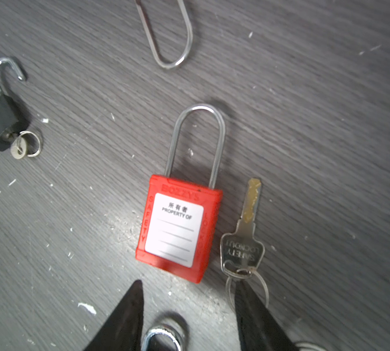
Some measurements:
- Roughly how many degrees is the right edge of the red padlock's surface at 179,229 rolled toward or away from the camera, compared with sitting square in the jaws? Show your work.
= Normal (right, down, forward): (-0.25, -0.01, -0.97)
Line between the fingertips: (1.00, 0.00, 0.03)
Result: toward the camera by 16°
